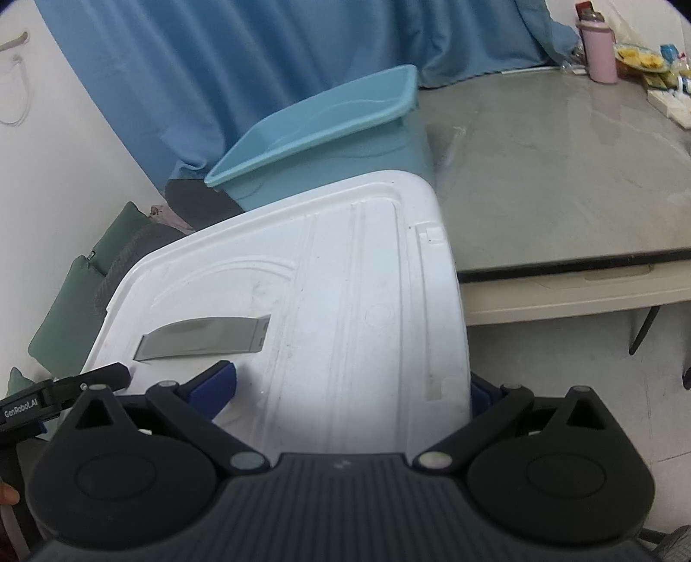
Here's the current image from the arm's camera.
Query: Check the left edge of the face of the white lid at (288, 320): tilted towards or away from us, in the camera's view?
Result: away
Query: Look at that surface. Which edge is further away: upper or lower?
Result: the upper edge
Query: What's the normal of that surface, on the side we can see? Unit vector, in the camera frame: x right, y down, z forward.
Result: (-0.37, -0.62, -0.69)
